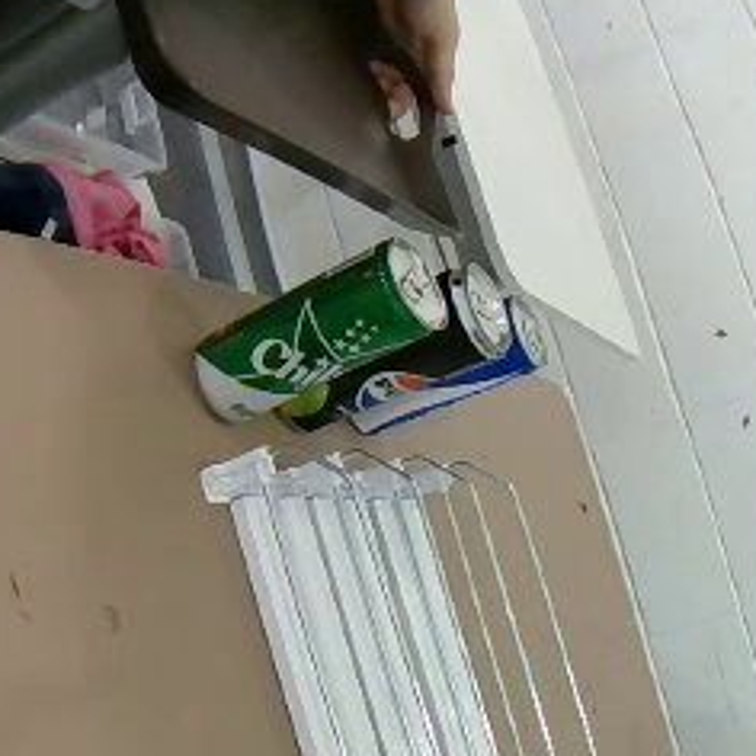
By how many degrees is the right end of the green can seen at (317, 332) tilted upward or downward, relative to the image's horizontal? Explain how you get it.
Ends: right (434, 275); left (202, 393)
Result: Up by 27°.
